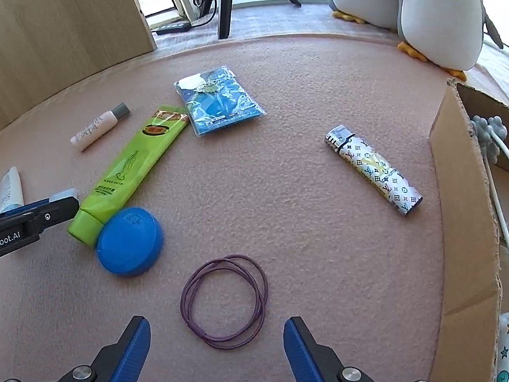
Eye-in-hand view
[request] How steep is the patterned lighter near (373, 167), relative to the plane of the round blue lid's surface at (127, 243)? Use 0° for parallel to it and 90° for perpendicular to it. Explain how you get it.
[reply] Ends: right (414, 208); left (329, 130)
Axis, left to right (right, down, forward): [0.59, 0.63, -0.51]
Other normal: [-0.10, -0.54, -0.84]
Result: 1°.
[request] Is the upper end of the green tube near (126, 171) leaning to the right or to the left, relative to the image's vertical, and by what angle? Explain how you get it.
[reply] Ends: upper (181, 106); lower (78, 240)
Result: To the right by 38°.
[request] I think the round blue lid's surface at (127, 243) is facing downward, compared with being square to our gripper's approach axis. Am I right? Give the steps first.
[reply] Normal (right, down, forward): [-0.10, -0.54, -0.84]
Fingers: [-0.15, -0.02, 0.99]
Result: No.
